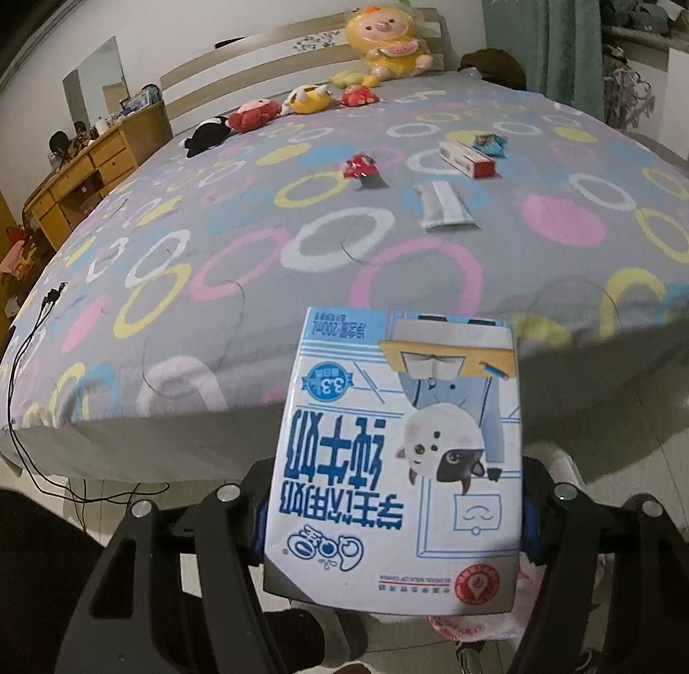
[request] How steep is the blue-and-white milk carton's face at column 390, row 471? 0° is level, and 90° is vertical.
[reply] 10°.
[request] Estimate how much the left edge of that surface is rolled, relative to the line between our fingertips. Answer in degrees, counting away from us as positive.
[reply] 1
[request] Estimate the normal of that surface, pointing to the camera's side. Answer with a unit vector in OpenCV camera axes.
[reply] [-0.14, -0.50, -0.85]
